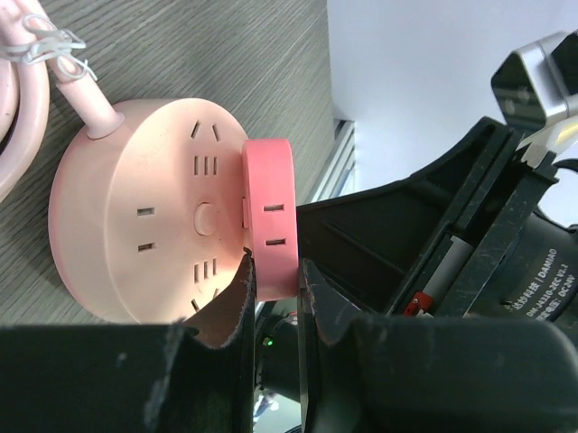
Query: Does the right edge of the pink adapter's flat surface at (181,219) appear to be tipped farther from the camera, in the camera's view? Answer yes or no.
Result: Yes
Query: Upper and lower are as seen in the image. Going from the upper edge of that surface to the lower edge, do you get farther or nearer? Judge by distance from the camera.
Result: Farther
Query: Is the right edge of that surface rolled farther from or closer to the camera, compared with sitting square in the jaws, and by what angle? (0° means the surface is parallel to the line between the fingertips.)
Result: 60° farther
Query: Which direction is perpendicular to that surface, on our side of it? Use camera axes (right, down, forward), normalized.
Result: (0.87, 0.15, -0.47)
